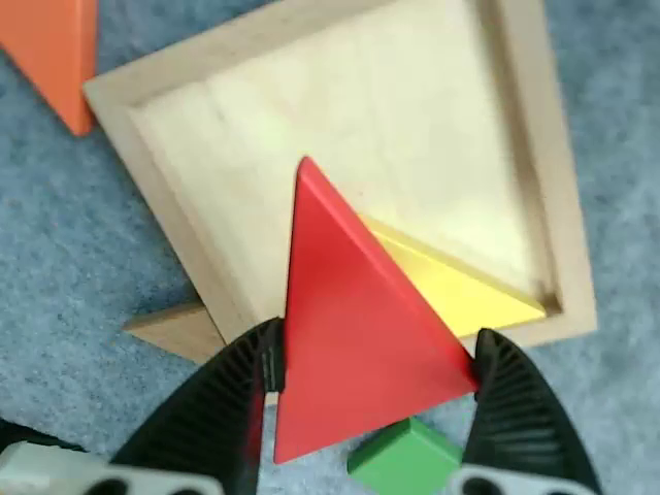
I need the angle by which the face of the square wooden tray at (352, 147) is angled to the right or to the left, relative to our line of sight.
0 degrees
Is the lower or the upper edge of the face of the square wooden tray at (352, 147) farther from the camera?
Lower
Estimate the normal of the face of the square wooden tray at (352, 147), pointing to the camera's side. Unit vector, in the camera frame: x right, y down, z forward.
[-0.05, 0.42, -0.91]
